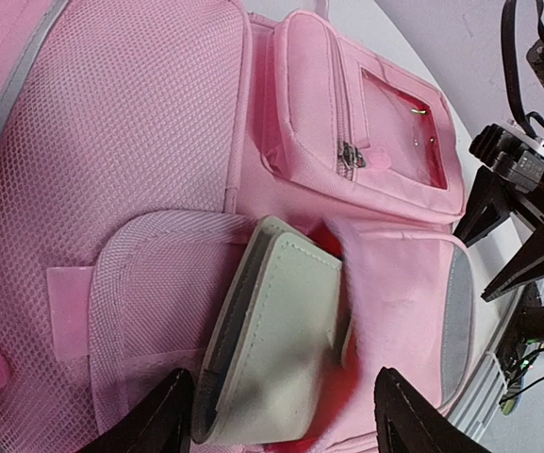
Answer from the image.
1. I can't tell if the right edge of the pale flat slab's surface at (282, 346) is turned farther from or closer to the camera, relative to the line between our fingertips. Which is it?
farther from the camera
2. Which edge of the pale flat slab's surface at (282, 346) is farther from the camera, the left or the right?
the right edge
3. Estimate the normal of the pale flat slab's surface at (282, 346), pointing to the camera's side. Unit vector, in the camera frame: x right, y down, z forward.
[0.61, -0.01, -0.79]
